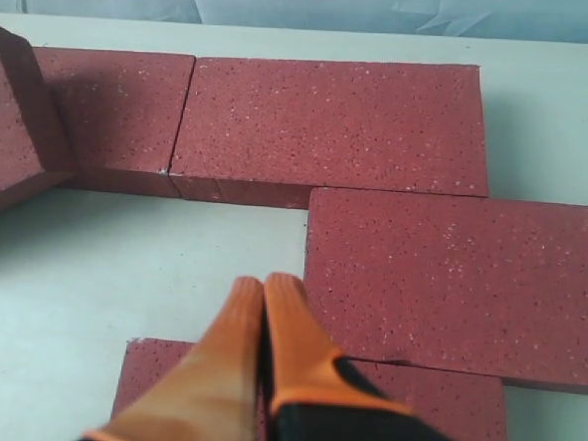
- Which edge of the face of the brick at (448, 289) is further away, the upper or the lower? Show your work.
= Normal (right, down, forward): (-0.06, -0.36, -0.93)
Result: upper
